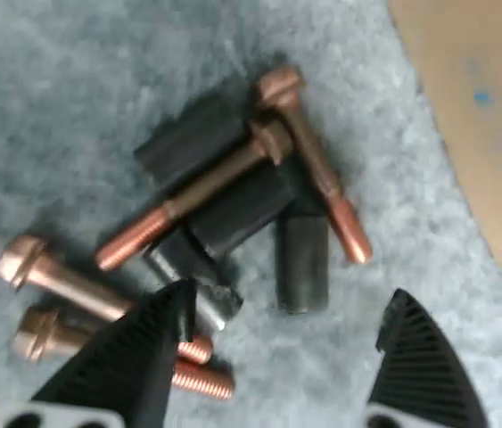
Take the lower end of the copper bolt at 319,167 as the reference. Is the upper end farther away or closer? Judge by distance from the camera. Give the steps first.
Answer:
Ends: upper 272,71; lower 365,262
Axis, lower to upper (right, down, forward): x=-0.46, y=-0.85, z=-0.25
Result: Closer
